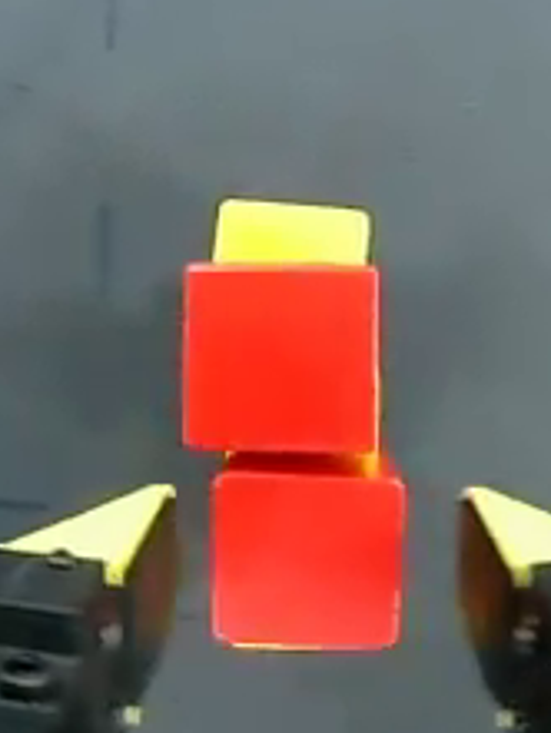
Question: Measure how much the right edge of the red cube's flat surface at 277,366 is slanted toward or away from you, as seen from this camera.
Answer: Toward by 2°

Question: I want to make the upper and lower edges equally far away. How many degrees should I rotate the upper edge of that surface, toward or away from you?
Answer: 0°

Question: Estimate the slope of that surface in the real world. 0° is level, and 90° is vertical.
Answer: 2°

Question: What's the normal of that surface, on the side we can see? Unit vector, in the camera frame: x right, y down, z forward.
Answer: x=-0.05, y=0.00, z=-1.00

